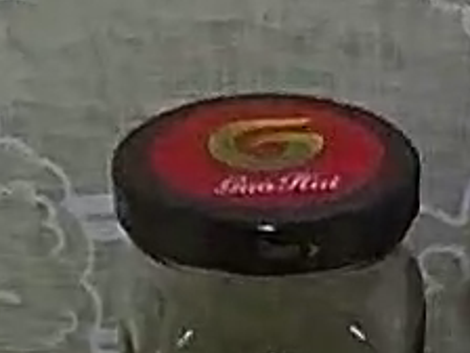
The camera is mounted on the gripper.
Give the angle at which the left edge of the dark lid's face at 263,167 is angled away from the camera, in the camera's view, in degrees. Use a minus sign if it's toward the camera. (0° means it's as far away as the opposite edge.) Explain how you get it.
Normal (right, down, forward): [-0.03, -0.87, -0.49]
Result: 2

